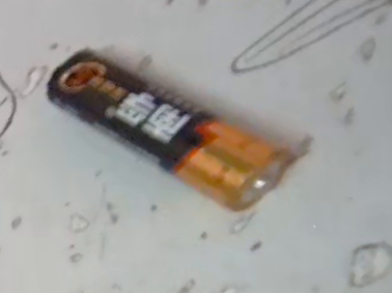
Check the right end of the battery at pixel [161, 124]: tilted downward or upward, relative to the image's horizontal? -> Down
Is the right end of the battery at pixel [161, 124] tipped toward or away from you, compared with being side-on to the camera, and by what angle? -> Toward by 27 degrees
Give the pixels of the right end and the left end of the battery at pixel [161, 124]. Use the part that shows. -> [274, 186] and [57, 67]
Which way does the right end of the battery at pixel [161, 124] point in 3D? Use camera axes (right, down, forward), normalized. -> (0.75, 0.53, -0.41)
